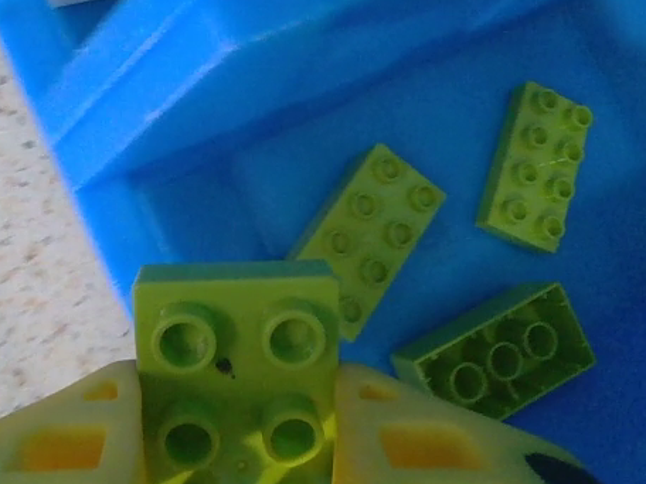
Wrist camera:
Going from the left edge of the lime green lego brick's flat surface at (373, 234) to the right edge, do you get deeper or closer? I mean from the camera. deeper
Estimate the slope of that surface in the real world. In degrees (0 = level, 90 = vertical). 2 degrees
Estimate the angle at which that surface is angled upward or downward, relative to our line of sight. 6 degrees up
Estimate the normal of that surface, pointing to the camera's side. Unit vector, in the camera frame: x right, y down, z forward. x=0.34, y=-0.08, z=-0.94
